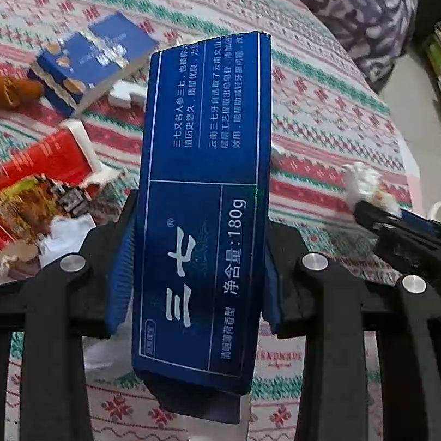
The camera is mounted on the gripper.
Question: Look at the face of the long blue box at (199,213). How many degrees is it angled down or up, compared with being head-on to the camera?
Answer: 1° down

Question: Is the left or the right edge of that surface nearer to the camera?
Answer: Right

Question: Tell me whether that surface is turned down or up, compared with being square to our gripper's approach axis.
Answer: Up

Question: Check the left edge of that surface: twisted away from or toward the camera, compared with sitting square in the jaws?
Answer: Away

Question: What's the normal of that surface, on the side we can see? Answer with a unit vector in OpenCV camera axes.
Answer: (-0.31, 0.04, -0.95)

